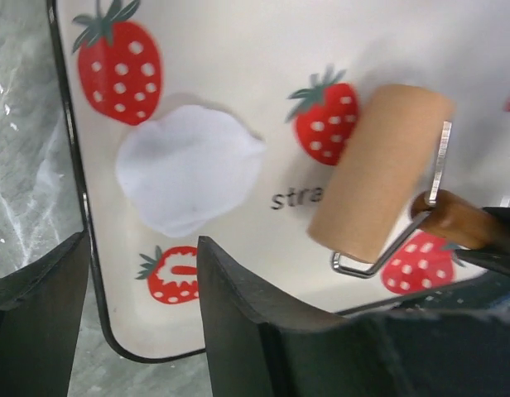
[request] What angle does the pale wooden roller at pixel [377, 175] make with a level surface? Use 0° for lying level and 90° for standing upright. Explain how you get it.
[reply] Ends: lower [338, 253]; upper [420, 88]
Axis, upper to lower (right, down, forward): x=-0.39, y=0.92, z=0.06
Up: x=0.45, y=0.38, z=-0.81
Result: 7 deg
